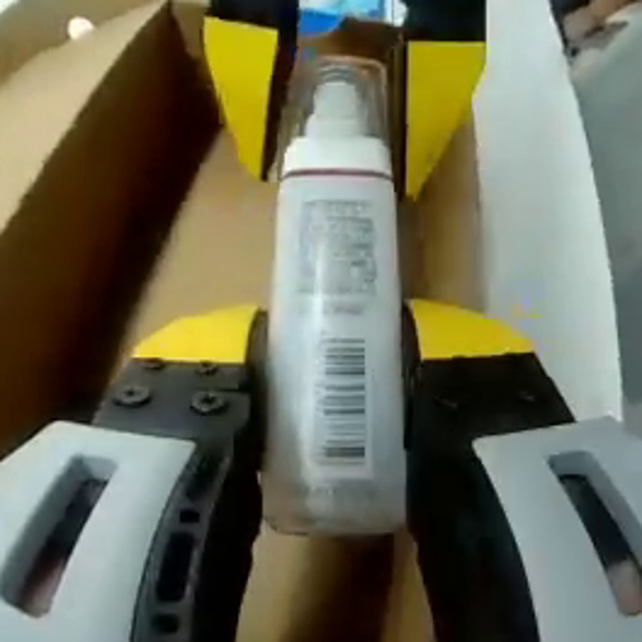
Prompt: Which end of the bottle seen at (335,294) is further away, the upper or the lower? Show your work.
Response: Ends: lower (322,536); upper (346,45)
Axis, upper to lower (right, down, forward): [-0.06, 0.93, -0.37]
Result: upper

